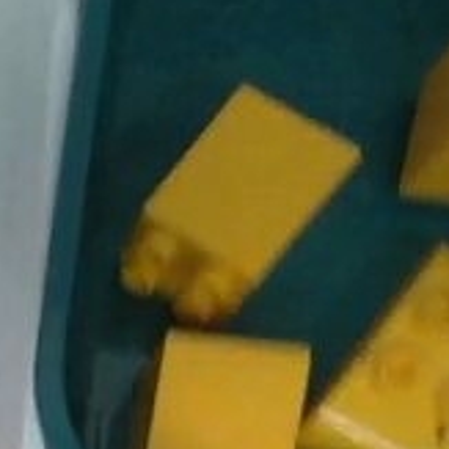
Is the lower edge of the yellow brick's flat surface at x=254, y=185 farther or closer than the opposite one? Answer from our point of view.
Closer.
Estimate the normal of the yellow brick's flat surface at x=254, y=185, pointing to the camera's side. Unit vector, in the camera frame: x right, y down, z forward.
[0.23, -0.41, -0.88]
